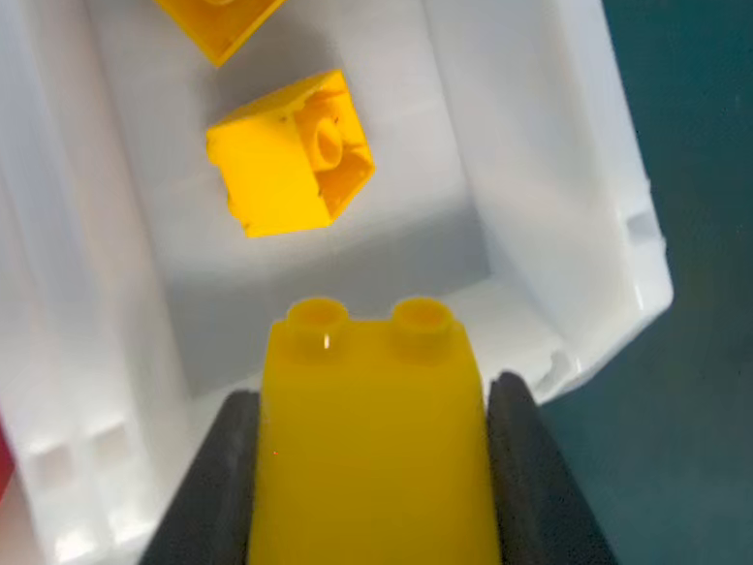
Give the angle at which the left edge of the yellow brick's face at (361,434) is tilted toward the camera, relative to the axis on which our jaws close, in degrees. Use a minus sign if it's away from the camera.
-2
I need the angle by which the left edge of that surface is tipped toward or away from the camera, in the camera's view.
1° away
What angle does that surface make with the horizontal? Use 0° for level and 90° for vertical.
38°
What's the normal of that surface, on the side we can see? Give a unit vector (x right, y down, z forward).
x=0.00, y=-0.30, z=-0.95
